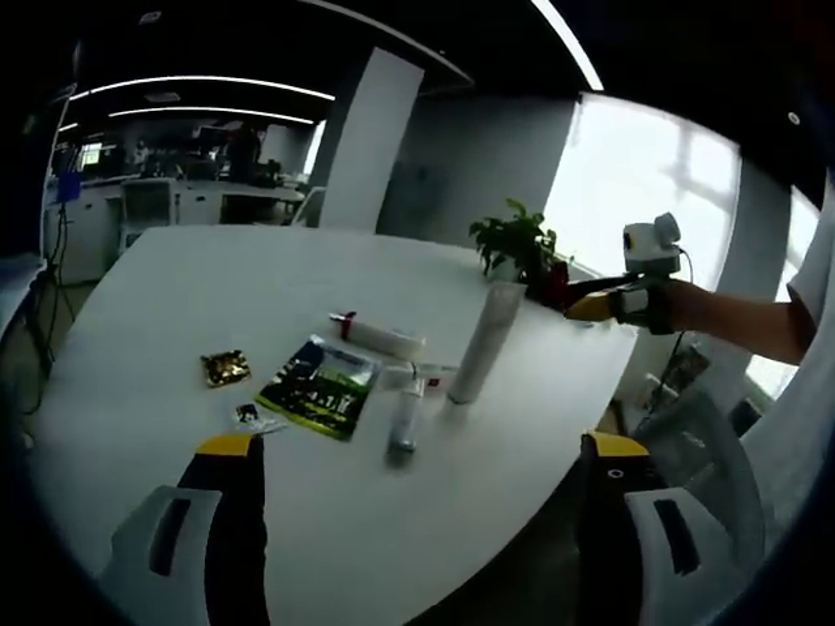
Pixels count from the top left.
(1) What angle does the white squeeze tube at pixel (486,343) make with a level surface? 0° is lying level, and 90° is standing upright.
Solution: 87 deg
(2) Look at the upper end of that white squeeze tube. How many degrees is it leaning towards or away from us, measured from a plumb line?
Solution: away by 3 deg
